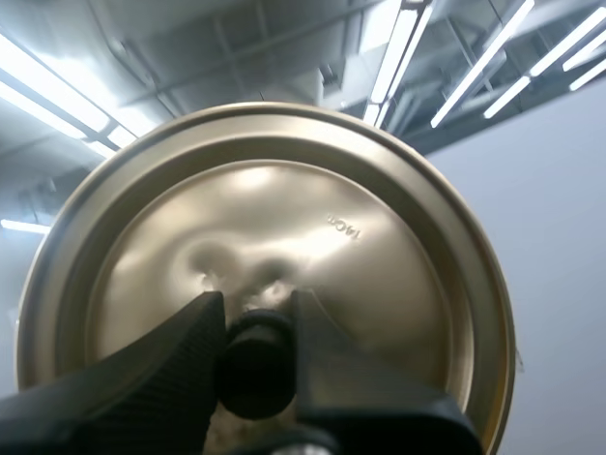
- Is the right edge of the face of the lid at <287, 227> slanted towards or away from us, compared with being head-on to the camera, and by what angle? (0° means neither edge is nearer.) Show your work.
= Normal (right, down, forward): (-0.02, -0.02, -1.00)
Result: 3° towards us
